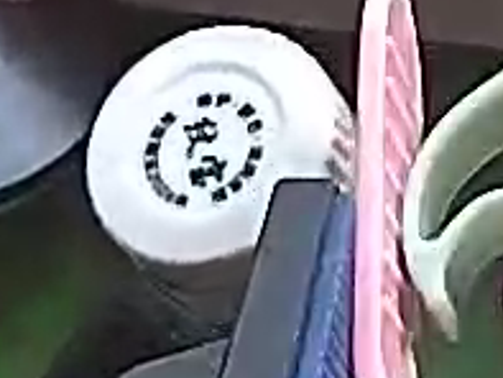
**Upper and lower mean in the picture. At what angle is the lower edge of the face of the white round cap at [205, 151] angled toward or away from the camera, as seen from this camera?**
29° toward

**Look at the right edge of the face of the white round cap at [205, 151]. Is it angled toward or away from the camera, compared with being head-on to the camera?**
toward

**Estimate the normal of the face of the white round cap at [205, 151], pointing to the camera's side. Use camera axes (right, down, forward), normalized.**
(-0.38, -0.42, -0.82)

